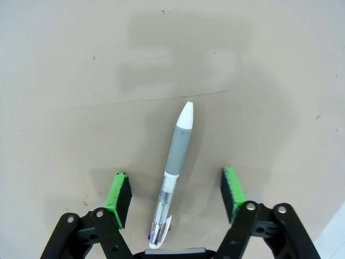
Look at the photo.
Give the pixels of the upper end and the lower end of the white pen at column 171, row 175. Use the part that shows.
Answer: column 189, row 101 and column 153, row 248
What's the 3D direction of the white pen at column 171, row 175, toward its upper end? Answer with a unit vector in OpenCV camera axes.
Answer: (0.20, -0.92, -0.33)
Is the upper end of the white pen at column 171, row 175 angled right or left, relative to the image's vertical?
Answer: Right.
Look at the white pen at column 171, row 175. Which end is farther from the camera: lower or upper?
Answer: Lower.
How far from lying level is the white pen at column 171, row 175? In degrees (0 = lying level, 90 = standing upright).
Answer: 2°.
